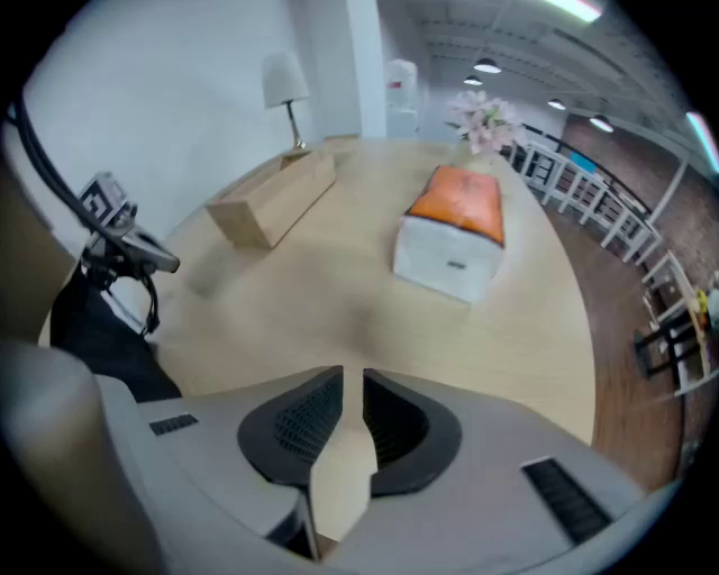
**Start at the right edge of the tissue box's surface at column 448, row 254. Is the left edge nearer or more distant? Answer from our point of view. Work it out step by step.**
Normal (right, down, forward): x=-0.51, y=0.64, z=-0.58
Result: more distant

